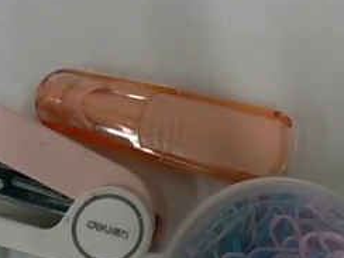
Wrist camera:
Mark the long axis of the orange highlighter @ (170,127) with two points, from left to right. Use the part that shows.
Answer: (36,94) and (290,156)
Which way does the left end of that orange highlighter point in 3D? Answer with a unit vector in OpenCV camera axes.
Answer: x=-0.94, y=-0.22, z=0.26
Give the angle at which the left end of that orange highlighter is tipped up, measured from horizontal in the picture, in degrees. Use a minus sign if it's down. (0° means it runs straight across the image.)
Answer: 14
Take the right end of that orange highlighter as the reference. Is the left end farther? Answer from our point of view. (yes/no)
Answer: Yes.
